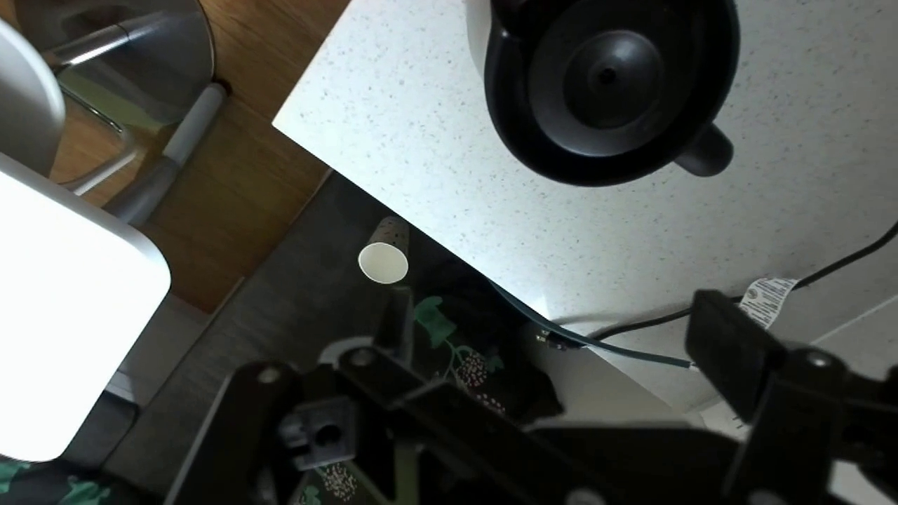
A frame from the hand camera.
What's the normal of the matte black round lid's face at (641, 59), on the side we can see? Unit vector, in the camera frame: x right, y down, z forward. (-0.02, 0.60, -0.80)
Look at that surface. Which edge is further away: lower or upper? lower
